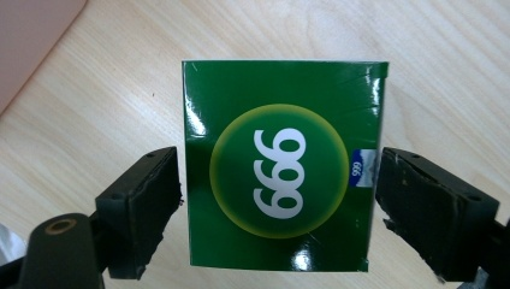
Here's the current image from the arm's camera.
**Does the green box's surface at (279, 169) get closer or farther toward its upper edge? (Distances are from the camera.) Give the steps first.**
Normal (right, down, forward): [-0.03, 0.18, -0.98]
Result: Closer

